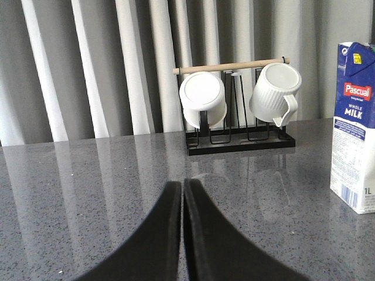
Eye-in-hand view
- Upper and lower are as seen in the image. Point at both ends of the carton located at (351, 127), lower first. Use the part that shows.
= (348, 212) and (353, 41)
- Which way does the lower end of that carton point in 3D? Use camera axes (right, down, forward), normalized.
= (0.08, 0.97, 0.24)
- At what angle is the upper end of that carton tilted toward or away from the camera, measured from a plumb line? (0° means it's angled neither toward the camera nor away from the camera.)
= away by 4°
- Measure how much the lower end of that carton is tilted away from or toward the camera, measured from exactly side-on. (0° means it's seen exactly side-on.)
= away by 13°
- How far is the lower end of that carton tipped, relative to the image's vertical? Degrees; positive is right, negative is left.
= -2
